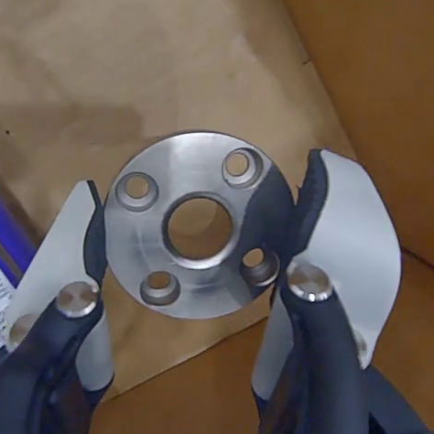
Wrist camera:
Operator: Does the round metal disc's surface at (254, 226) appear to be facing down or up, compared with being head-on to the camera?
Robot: Down
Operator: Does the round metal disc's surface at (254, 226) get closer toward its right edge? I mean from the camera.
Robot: No
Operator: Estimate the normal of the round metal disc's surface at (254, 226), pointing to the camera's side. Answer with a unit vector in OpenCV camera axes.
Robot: (0.12, 0.27, -0.96)
